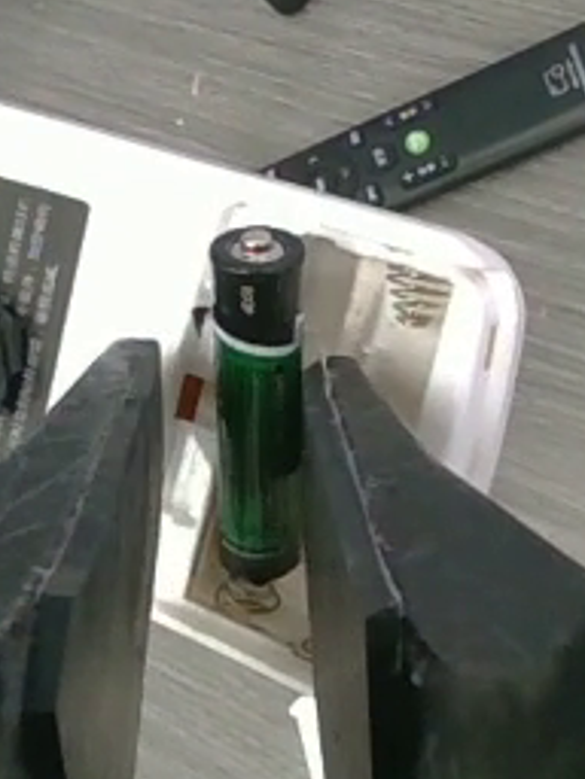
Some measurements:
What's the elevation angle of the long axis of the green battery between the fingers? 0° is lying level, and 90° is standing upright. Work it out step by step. Ends: lower [257, 585]; upper [259, 226]
Axis, upper to lower (right, down, forward): x=-0.02, y=0.90, z=0.43
Up: x=-0.42, y=-0.20, z=-0.89
Result: 34 degrees.
